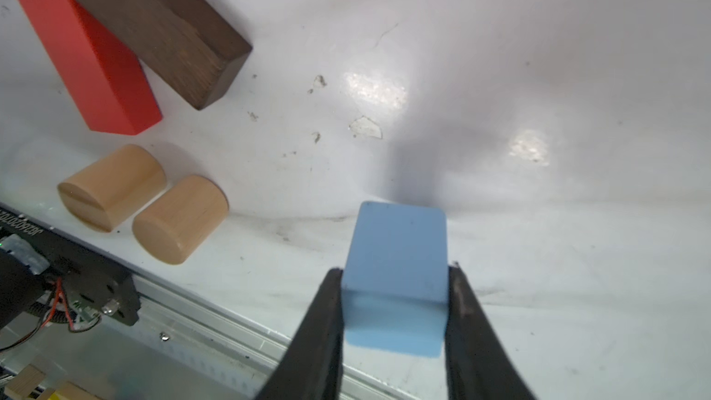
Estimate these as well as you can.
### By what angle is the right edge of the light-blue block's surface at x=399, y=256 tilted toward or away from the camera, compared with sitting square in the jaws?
2 deg away from the camera

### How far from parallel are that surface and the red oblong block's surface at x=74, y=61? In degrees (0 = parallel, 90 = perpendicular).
87 deg

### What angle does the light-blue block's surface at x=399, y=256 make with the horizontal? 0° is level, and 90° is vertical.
88 deg

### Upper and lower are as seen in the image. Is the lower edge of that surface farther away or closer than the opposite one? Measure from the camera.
Closer

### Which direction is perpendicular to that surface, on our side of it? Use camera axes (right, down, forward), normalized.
[-0.04, -0.70, -0.71]

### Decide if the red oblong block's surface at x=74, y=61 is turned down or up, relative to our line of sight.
Down

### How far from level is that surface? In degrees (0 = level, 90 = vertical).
1 deg

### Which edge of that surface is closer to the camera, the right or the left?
The right edge

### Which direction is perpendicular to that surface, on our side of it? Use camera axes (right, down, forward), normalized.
[-0.34, 0.64, -0.68]

